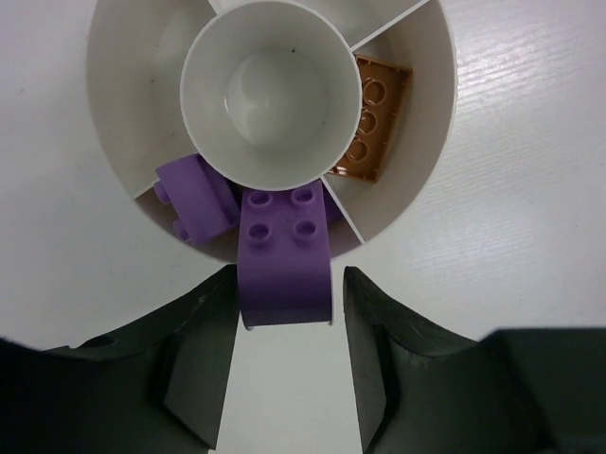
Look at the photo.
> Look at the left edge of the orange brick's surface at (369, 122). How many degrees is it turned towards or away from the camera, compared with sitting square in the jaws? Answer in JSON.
{"direction": "towards", "degrees": 5}
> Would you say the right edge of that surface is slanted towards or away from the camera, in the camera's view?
away
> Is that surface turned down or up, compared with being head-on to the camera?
down
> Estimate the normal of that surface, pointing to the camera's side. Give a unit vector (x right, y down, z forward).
[0.07, 0.42, -0.91]
